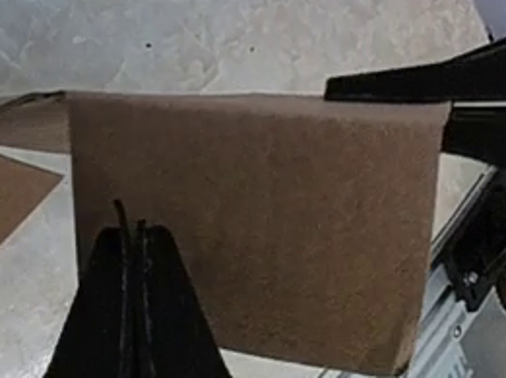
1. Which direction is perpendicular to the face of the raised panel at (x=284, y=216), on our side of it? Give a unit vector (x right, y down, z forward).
(-0.26, 0.37, -0.89)
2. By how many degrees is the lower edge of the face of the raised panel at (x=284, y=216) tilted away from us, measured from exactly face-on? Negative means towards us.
24
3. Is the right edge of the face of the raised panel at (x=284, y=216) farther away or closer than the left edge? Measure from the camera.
Closer
